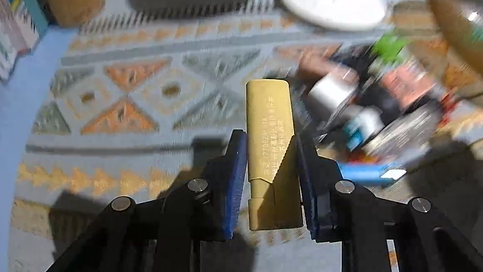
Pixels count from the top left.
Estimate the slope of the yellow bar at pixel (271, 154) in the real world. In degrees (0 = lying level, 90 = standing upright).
5 degrees
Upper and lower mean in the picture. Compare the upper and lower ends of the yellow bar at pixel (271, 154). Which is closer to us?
The lower end
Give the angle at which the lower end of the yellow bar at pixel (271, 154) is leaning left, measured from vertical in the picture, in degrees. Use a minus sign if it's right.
-5
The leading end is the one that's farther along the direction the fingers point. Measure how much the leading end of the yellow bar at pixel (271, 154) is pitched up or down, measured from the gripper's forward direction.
Up by 36 degrees
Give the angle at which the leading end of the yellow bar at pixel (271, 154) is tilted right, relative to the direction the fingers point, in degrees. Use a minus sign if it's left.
-5
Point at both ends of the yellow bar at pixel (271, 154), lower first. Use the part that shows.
(278, 229) and (265, 79)
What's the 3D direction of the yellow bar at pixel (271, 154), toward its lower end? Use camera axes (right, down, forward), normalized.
[0.02, 0.91, -0.41]
